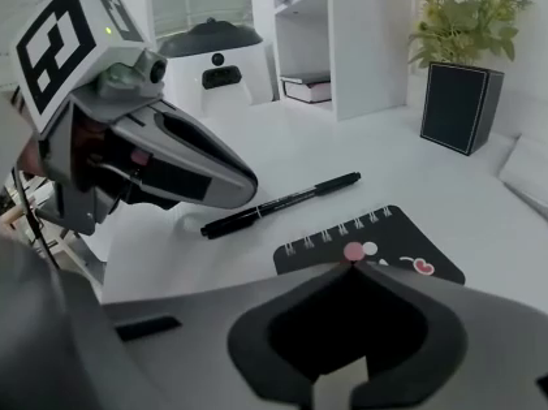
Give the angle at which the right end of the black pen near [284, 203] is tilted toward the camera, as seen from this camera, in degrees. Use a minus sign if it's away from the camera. -5
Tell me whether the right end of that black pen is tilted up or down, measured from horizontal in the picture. up
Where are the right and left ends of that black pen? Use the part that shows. [360, 174] and [201, 233]
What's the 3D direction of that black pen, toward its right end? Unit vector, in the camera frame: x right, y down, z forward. (0.94, -0.35, 0.02)
